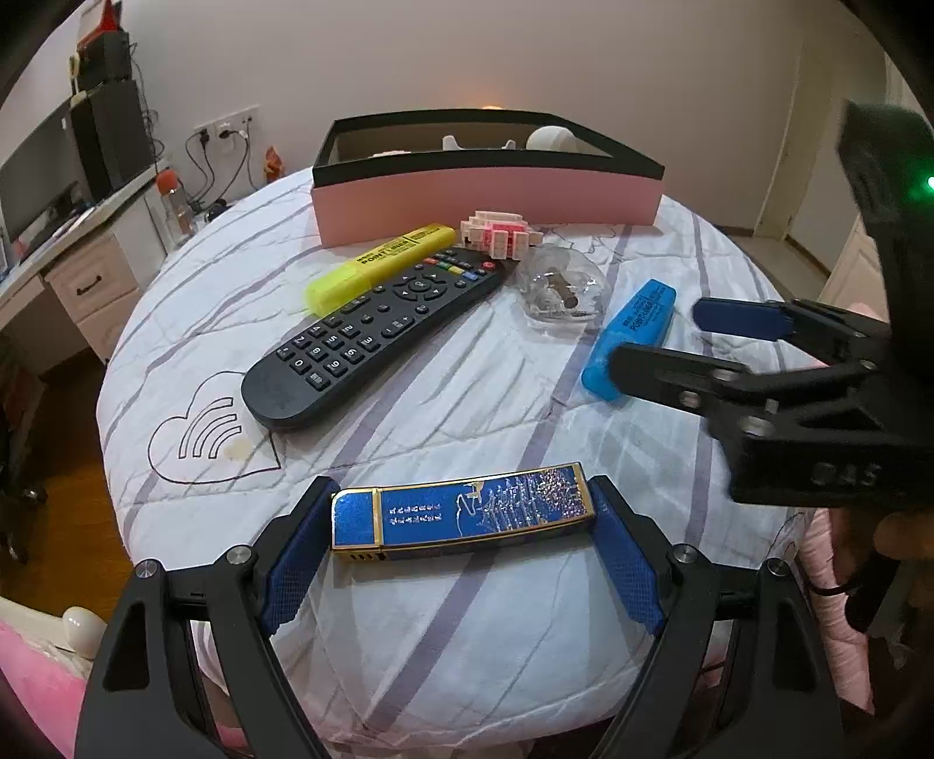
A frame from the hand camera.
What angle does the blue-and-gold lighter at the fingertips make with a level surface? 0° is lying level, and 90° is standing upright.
0°.
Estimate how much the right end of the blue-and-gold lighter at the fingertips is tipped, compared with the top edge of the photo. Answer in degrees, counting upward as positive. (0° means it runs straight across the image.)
7
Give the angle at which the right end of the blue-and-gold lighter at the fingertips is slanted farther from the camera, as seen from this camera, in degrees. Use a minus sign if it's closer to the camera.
4
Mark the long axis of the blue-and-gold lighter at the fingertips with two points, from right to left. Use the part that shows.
<594, 492> and <329, 526>
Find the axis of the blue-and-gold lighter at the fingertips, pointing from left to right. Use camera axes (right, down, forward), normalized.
(0.99, -0.10, 0.12)
